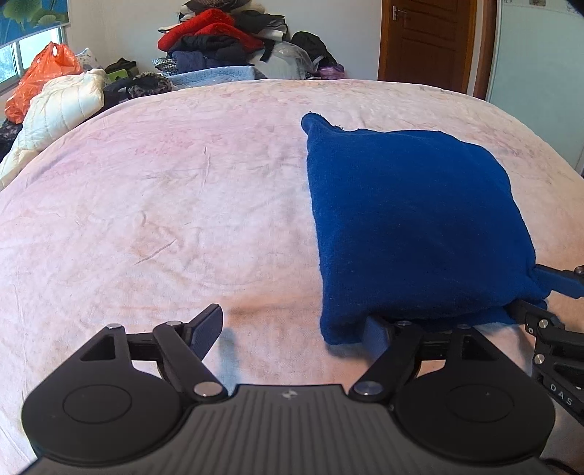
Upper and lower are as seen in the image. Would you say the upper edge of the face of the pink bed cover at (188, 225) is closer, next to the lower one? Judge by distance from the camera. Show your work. Normal (right, down, forward): [-0.01, -0.71, -0.71]
Result: No
